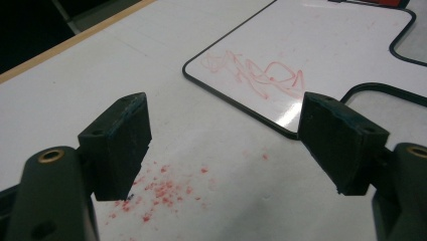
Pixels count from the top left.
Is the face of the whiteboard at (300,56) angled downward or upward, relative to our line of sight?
Up.
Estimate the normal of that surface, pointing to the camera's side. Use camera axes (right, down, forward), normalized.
x=-0.24, y=-0.64, z=-0.73
